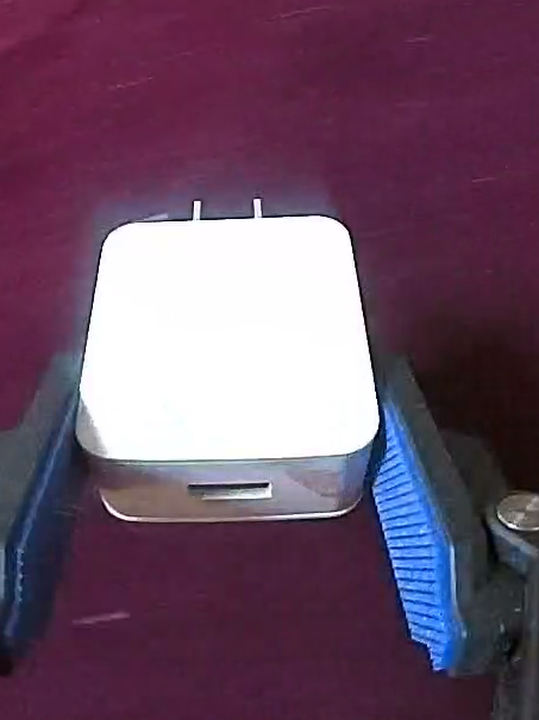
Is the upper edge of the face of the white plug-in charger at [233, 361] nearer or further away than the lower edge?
Further away.
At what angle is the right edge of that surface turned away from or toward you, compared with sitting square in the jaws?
4 degrees toward.
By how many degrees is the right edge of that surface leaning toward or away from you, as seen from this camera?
4 degrees toward.
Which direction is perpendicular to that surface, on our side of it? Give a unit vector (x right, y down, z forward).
[-0.02, -0.38, -0.92]
